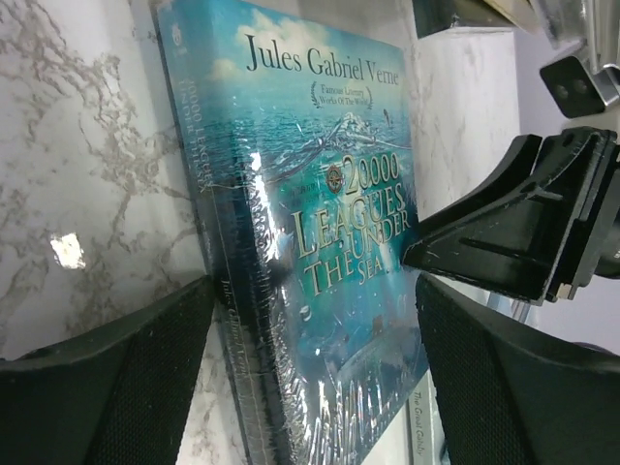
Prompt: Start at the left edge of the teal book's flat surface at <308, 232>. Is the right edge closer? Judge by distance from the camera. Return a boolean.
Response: False

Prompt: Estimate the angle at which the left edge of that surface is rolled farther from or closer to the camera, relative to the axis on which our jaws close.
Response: 52° closer to the camera.

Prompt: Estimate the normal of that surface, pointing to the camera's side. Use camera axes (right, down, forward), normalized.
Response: [0.77, 0.01, -0.63]

